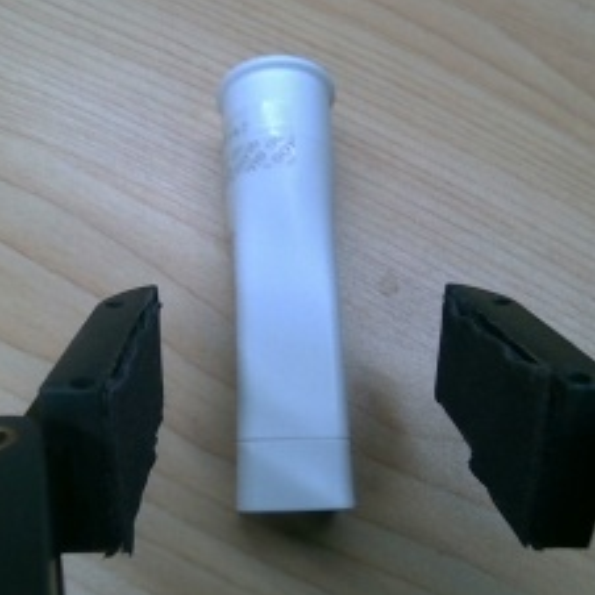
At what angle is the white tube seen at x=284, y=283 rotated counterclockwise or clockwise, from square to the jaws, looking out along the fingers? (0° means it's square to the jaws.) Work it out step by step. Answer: Ends: upper x=275, y=56; lower x=293, y=510
Axis, lower to upper (right, down, forward): x=-0.04, y=-0.96, z=0.29
Fingers: x=-0.08, y=-0.33, z=0.94
Result: CCW by 2 deg
